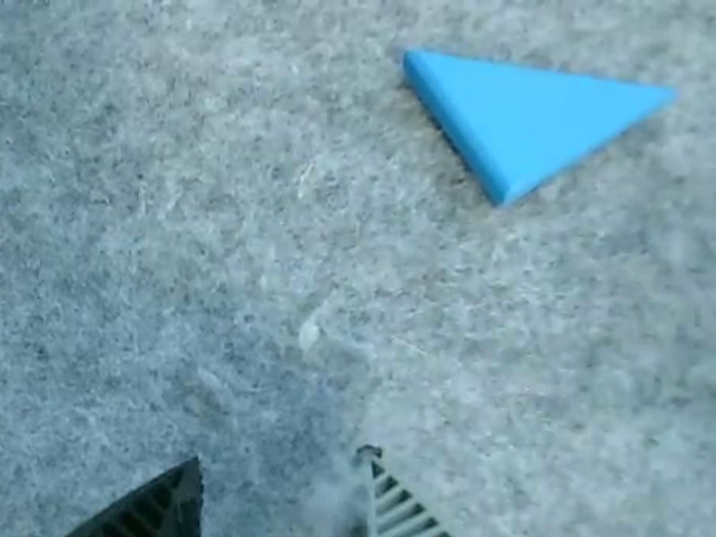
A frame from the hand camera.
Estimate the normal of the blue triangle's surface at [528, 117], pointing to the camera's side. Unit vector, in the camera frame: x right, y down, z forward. x=0.08, y=-0.28, z=-0.96
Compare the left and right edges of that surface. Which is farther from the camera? Right
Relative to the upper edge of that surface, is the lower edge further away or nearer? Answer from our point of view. Nearer
